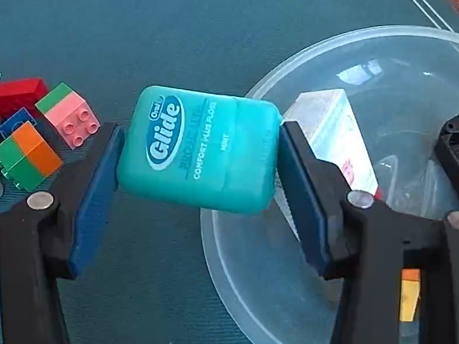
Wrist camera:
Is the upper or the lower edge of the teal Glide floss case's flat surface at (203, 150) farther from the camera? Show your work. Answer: Normal (right, down, forward): [0.04, -0.21, -0.98]
Result: upper
